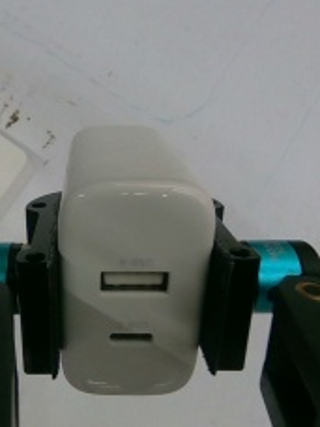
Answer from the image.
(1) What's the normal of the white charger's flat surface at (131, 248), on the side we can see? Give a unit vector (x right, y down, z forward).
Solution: x=0.19, y=0.35, z=-0.92
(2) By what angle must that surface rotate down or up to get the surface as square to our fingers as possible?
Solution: Turn it up by 1 deg.
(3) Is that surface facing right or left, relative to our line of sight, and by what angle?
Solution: Right by 8 deg.
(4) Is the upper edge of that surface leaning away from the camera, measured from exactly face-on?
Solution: No.
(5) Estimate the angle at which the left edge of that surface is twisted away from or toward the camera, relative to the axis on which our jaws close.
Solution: 0 deg.
